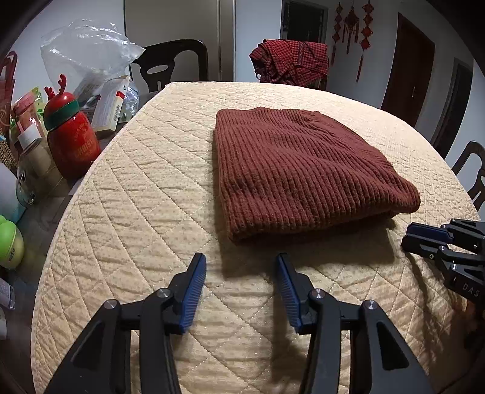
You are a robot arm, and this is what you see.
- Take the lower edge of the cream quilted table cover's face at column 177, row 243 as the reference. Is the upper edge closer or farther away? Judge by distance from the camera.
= farther away
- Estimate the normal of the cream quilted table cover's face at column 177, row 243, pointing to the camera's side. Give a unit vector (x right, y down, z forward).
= [0.03, -0.69, -0.73]
